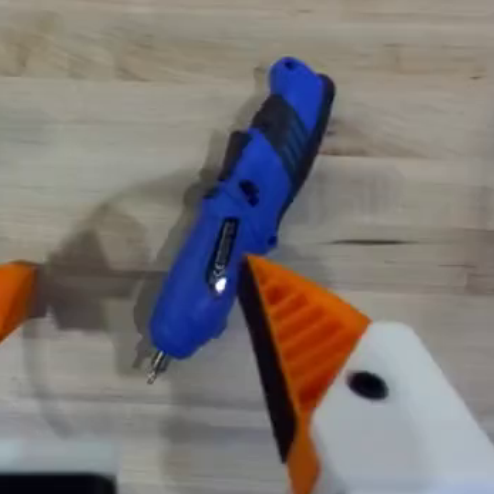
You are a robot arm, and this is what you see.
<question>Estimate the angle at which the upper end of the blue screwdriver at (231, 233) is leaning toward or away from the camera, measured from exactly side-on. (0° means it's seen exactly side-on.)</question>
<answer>9° away from the camera.</answer>
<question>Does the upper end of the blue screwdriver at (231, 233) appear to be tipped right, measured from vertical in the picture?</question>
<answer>Yes.</answer>
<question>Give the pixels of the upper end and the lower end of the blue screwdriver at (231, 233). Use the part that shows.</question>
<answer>(320, 69) and (149, 382)</answer>
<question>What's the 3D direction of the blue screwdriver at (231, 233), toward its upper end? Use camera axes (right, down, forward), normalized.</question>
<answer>[0.46, -0.88, 0.13]</answer>
